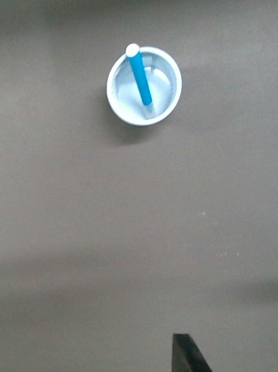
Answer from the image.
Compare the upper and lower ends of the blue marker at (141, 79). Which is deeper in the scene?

Lower

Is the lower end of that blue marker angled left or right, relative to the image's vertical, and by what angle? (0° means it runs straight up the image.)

Right by 16°

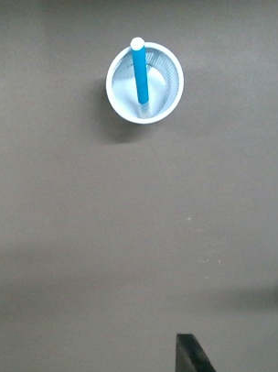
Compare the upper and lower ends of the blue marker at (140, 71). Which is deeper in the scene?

Lower

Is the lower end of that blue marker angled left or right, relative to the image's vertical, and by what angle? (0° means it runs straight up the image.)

Right by 6°

